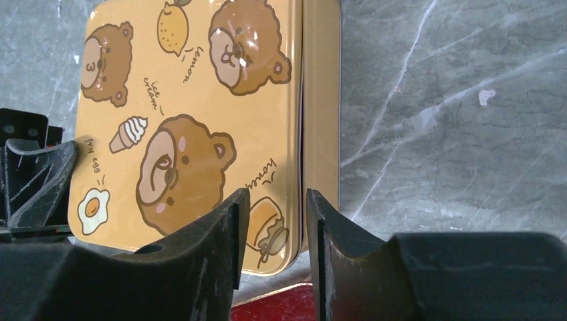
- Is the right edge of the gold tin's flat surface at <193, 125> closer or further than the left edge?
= closer
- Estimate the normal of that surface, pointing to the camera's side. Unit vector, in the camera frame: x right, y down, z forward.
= (-0.45, -0.05, -0.89)
